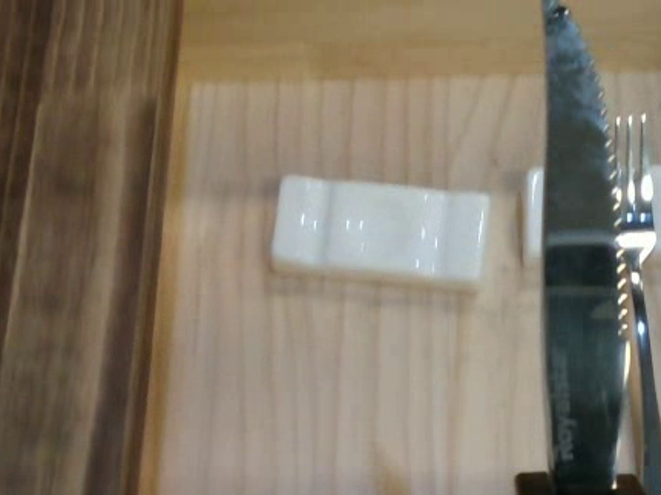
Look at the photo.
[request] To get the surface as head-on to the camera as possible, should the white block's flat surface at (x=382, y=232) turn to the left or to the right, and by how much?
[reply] turn it 6° right
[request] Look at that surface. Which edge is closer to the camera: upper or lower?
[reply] lower
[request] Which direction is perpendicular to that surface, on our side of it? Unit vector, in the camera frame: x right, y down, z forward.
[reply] (-0.15, -0.30, -0.94)
